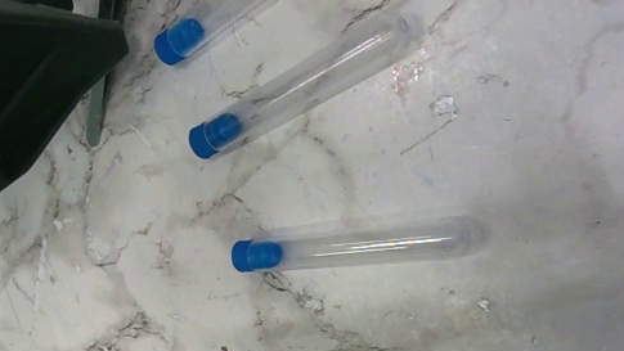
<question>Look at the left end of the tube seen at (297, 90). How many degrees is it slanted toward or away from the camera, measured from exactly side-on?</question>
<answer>25° away from the camera</answer>
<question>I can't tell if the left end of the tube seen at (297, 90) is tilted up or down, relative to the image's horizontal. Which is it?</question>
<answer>down</answer>
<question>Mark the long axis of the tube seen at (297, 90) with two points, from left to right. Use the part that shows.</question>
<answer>(193, 150) and (419, 20)</answer>
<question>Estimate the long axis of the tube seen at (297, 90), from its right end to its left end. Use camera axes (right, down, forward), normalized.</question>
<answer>x=-0.83, y=0.35, z=0.44</answer>
